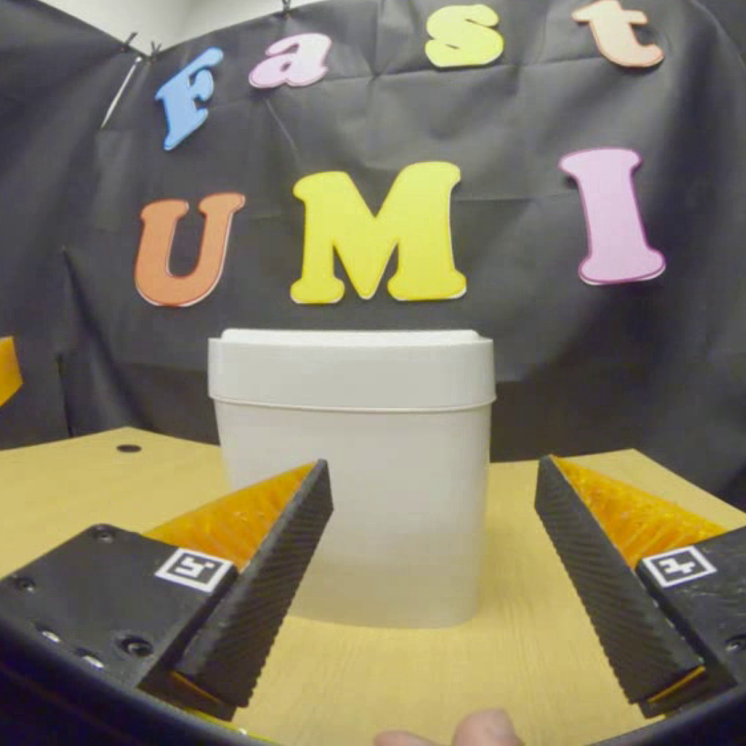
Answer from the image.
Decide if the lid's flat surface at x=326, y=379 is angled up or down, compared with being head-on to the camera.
Down
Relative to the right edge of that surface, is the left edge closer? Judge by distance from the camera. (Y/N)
N
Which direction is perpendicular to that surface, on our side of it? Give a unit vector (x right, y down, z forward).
(-0.17, 0.13, -0.98)
